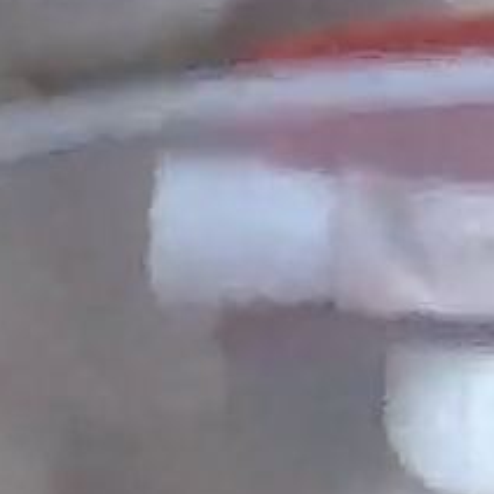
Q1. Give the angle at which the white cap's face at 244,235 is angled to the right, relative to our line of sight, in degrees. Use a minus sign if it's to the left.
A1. 12

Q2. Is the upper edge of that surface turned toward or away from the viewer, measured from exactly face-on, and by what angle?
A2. toward by 33 degrees

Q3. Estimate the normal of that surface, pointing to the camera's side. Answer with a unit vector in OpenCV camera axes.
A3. (0.18, 0.55, -0.82)

